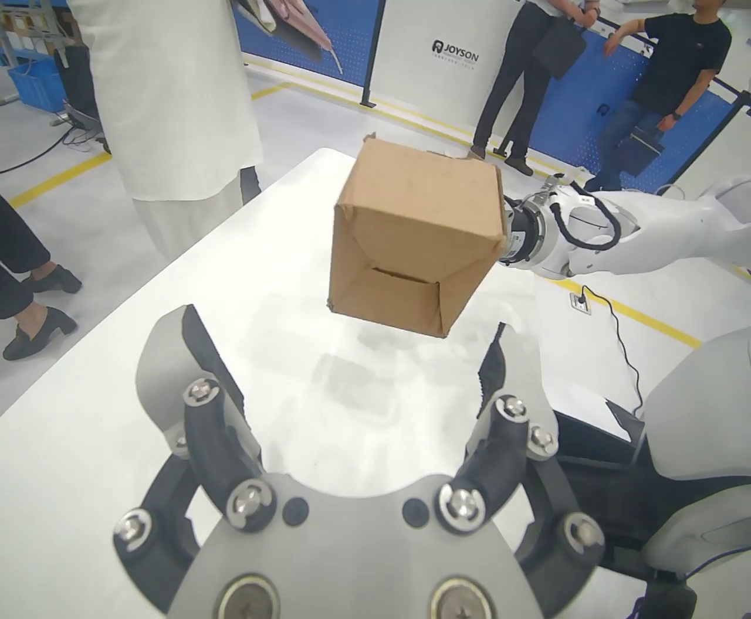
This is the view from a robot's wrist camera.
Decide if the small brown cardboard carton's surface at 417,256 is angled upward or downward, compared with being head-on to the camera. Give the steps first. Normal (right, down, forward): [-0.17, 0.78, -0.60]
Result: Down
